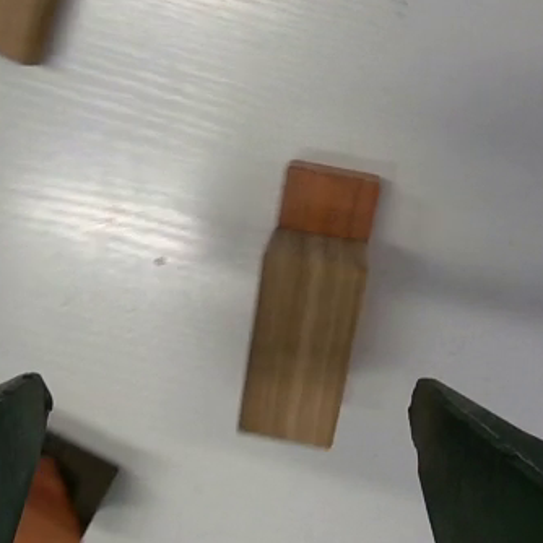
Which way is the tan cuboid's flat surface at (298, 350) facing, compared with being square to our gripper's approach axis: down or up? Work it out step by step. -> Normal (right, down, forward): [-0.07, 0.31, -0.95]
Fingers: [-0.02, -0.73, 0.69]
Result: up
